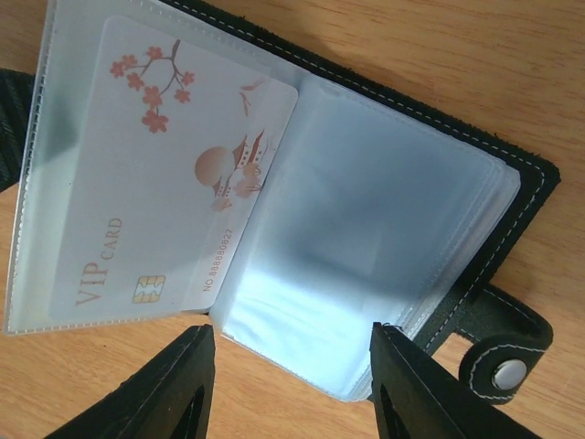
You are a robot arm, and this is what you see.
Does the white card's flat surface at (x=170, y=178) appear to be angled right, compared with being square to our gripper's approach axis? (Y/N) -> Y
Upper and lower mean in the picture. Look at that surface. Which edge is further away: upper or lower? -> Lower
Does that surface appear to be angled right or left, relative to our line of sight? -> Right
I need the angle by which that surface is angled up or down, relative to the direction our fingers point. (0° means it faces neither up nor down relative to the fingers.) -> Down by 15 deg
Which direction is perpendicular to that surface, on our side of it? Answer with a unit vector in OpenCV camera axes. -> (0.66, 0.49, -0.57)
